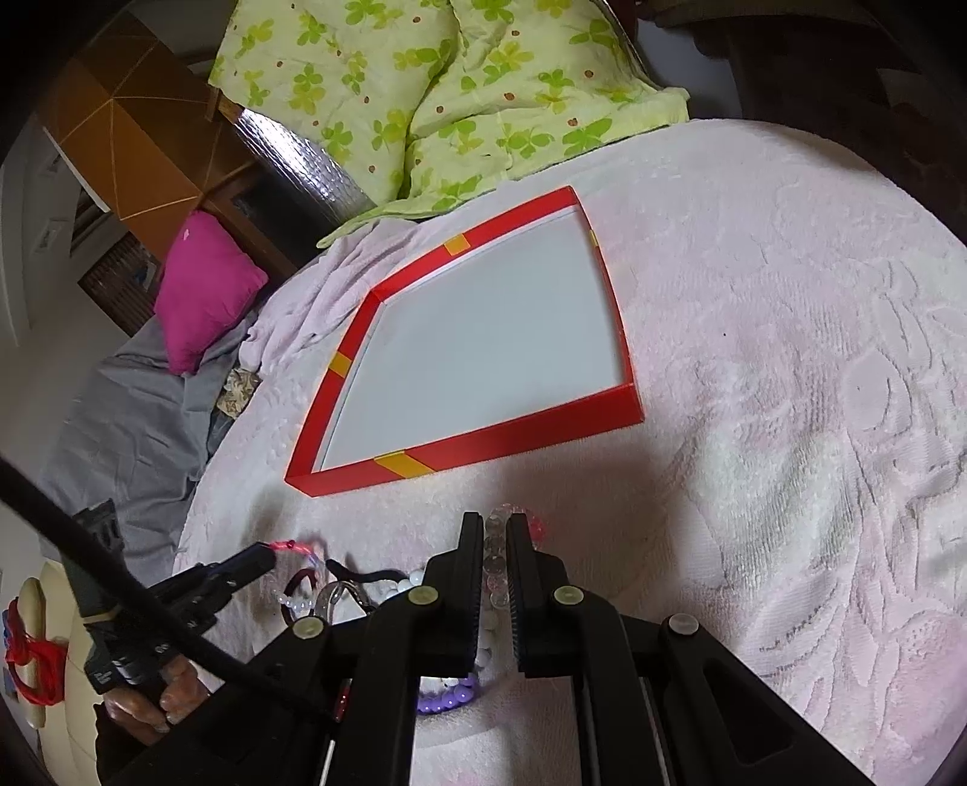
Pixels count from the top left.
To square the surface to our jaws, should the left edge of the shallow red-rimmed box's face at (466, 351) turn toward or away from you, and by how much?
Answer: Turn it toward me by 31 degrees
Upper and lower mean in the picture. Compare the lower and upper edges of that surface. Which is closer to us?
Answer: Lower
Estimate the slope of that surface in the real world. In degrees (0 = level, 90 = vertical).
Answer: 1 degree
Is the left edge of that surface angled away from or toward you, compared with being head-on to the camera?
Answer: Away
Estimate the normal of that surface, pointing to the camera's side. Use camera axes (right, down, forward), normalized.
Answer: (-0.52, -0.57, -0.63)
